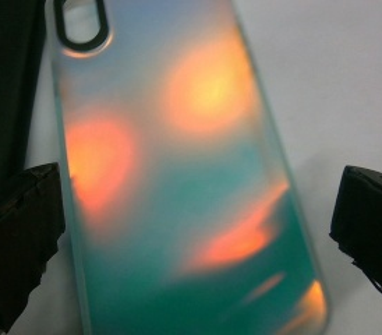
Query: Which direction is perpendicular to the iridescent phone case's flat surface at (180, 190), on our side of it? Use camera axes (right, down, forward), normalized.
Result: [0.11, -0.29, -0.95]
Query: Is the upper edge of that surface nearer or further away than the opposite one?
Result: further away
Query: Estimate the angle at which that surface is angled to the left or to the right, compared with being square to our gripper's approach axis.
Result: to the right by 3°
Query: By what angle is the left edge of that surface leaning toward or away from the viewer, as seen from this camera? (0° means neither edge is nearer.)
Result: toward the viewer by 4°
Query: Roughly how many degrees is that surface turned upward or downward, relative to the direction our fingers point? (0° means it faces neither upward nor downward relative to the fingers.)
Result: upward by 34°
